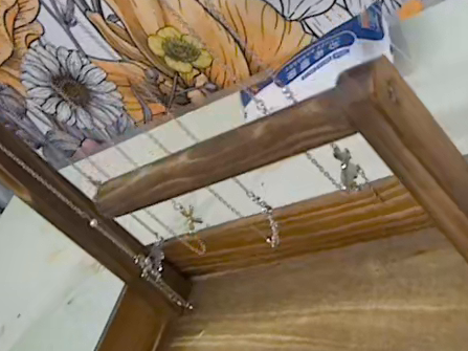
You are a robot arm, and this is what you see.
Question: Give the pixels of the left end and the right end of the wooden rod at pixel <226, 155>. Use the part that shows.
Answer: <96, 204> and <349, 108>

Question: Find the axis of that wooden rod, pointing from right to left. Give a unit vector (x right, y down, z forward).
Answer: [-0.69, 0.22, 0.69]

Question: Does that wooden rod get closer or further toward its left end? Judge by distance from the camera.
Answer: Further.

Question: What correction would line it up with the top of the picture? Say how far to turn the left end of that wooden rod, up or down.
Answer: Turn it 21 degrees up.

